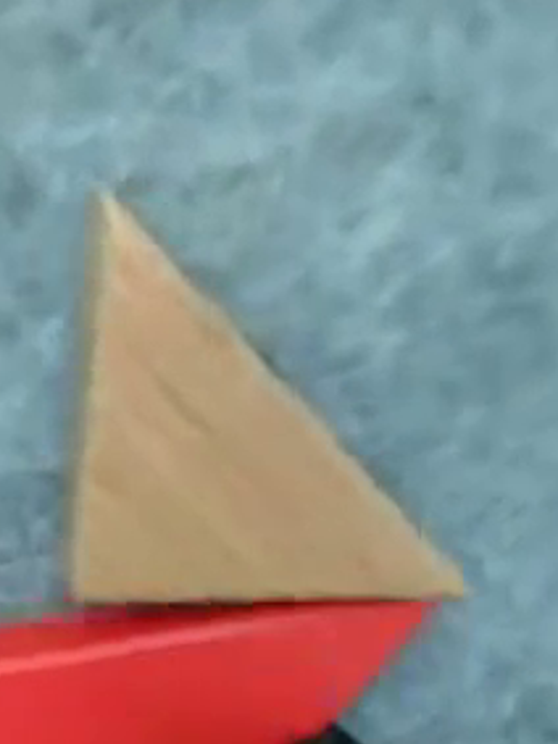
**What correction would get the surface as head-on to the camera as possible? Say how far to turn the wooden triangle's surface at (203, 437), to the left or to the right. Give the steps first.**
Normal (right, down, forward): x=0.34, y=0.21, z=-0.92
Result: turn it left by 17°

